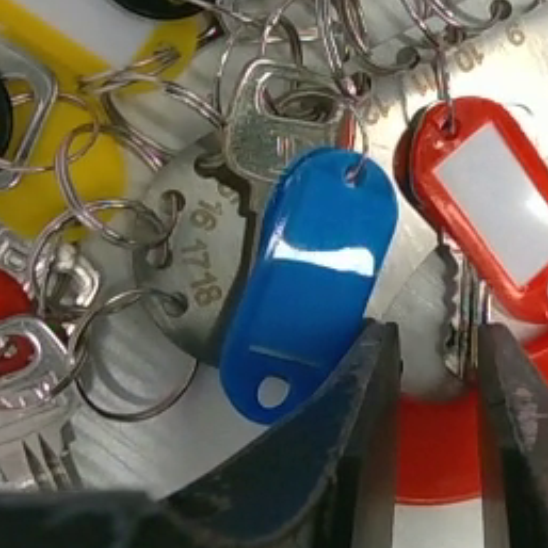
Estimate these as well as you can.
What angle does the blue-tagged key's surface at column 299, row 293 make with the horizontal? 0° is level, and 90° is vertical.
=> 4°
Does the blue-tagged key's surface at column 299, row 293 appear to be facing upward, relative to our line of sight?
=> nope
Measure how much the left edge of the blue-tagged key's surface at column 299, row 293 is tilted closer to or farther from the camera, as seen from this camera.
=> closer to the camera by 7°
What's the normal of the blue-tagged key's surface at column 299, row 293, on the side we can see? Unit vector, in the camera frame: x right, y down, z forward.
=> (0.09, 0.13, -0.99)
